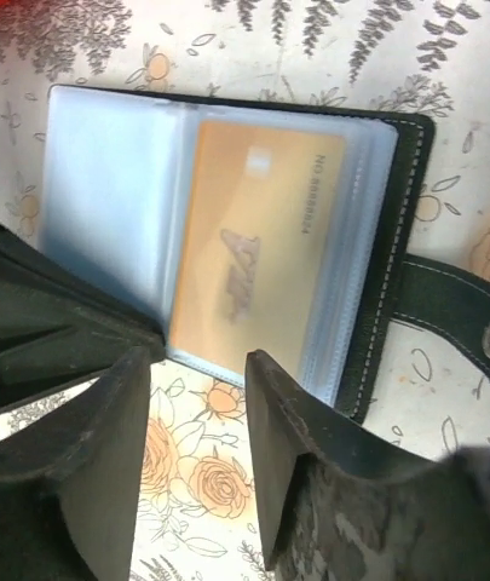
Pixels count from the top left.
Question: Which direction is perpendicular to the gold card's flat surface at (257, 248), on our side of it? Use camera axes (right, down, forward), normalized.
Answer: x=-0.46, y=0.16, z=-0.87

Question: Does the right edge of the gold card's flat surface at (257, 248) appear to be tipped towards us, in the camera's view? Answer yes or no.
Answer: yes

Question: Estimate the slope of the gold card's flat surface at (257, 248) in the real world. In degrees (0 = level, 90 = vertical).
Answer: 2°

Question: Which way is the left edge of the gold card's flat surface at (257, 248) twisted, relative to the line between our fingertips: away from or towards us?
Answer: away

